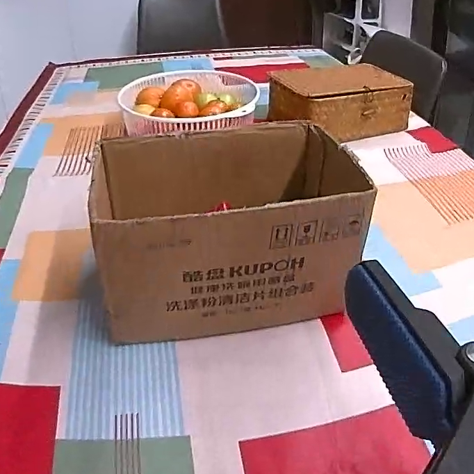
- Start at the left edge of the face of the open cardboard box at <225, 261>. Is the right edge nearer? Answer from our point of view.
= No
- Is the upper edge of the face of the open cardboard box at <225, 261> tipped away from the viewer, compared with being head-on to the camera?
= No
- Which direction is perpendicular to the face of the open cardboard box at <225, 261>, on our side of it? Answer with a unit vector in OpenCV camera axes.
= (0.21, 0.63, -0.75)
